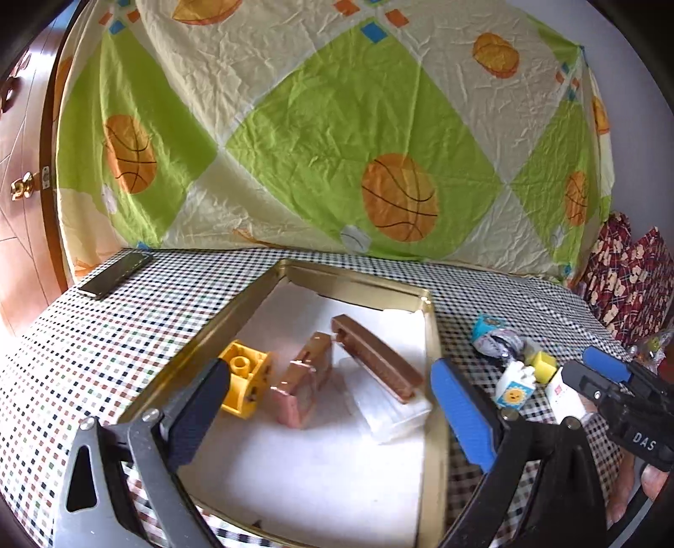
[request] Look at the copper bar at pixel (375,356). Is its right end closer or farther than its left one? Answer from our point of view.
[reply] Closer
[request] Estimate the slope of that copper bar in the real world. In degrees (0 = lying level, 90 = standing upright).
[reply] 1°
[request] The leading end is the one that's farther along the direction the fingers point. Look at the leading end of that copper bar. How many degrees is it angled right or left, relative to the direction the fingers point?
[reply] Left by 34°
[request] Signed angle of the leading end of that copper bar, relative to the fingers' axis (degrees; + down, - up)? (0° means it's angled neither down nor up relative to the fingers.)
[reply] -15
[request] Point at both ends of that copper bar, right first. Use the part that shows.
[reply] (418,393) and (332,318)
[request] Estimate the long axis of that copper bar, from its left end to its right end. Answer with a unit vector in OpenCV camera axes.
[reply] [0.58, 0.38, -0.72]
